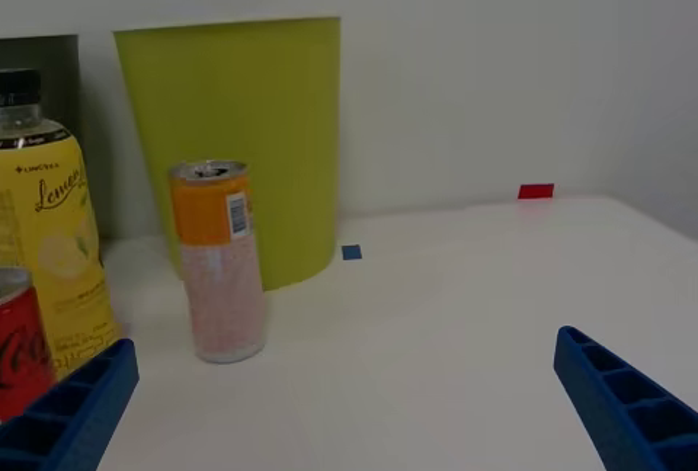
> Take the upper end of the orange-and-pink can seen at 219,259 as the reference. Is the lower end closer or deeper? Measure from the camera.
deeper
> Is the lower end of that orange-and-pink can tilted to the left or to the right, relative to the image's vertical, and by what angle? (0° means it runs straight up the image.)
6 degrees right
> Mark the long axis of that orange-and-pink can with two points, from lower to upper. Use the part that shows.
230,361 and 209,160
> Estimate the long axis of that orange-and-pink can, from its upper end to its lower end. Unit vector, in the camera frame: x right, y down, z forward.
[0.03, 0.93, 0.36]
